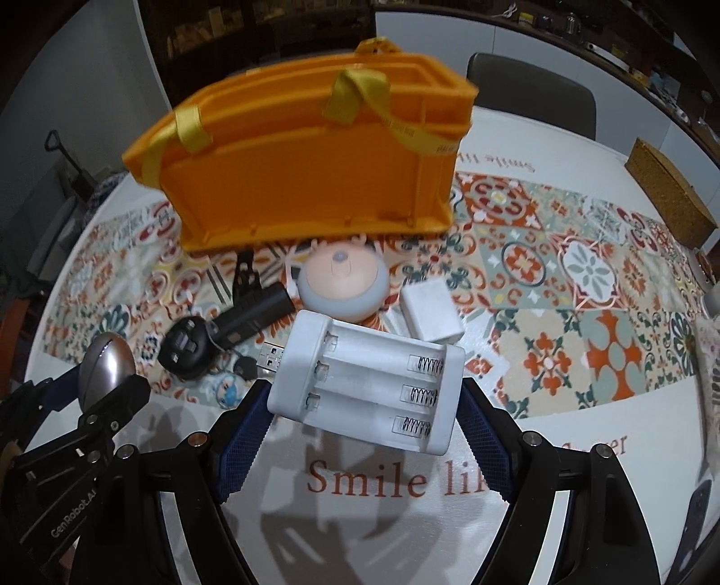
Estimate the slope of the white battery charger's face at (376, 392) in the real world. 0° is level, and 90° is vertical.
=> 7 deg
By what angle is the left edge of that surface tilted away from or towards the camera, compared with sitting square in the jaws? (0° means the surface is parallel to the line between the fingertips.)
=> 1 deg away
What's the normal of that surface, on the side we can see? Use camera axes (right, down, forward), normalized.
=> x=-0.02, y=-0.44, z=-0.90
